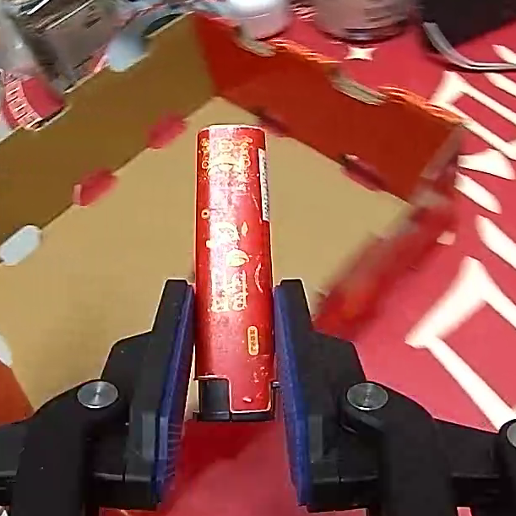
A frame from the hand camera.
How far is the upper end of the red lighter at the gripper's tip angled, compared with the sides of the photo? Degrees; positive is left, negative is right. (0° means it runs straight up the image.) 1
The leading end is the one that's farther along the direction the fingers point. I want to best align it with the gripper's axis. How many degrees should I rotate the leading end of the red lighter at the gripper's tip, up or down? Turn it 41 degrees down.
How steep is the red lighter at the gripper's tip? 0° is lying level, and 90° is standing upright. 10 degrees.
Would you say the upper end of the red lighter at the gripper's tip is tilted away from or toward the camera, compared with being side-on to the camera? Away.
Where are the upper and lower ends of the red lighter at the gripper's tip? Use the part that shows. <233, 125> and <238, 421>
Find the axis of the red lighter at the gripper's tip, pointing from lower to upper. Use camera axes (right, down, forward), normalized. (-0.03, -0.92, 0.39)
